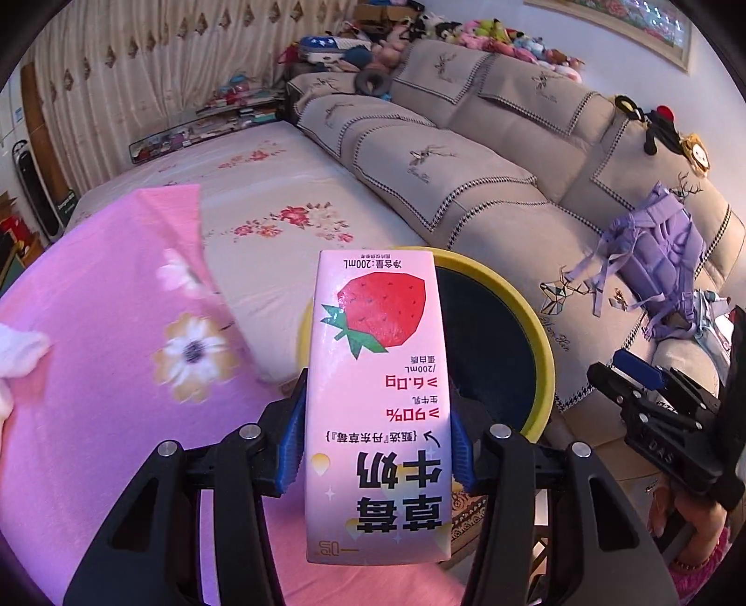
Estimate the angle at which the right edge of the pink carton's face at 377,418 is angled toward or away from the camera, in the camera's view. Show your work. Normal (right, down, forward): [0.02, -0.48, -0.88]
Result: 2 deg away from the camera.
